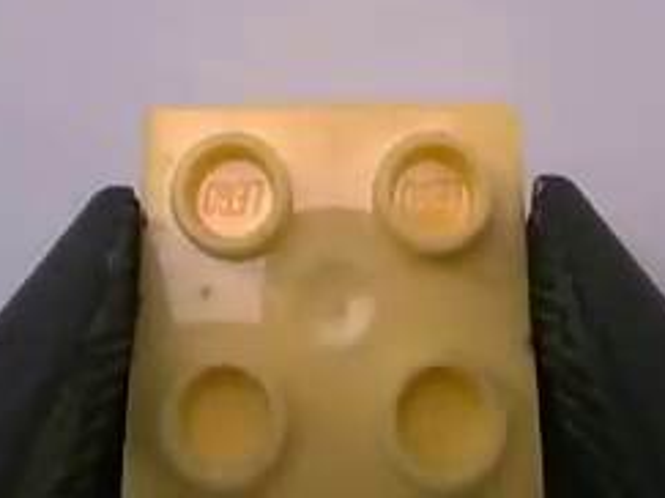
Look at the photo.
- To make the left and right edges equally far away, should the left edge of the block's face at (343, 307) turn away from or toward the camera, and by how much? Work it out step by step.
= Normal (right, down, forward): (0.01, -0.09, -1.00)
Result: Turn it away from the camera by 1°.
